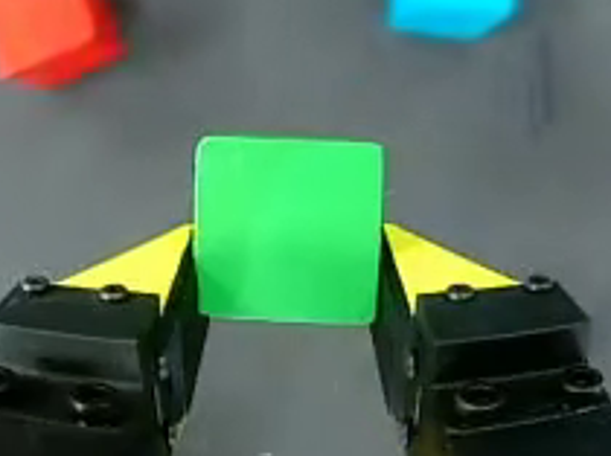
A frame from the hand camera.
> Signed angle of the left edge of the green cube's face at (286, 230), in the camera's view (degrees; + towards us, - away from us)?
-2
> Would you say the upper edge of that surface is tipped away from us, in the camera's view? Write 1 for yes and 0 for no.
0
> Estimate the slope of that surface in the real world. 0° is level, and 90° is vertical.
3°
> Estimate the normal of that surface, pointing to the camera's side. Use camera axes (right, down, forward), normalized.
(0.00, 0.13, -0.99)
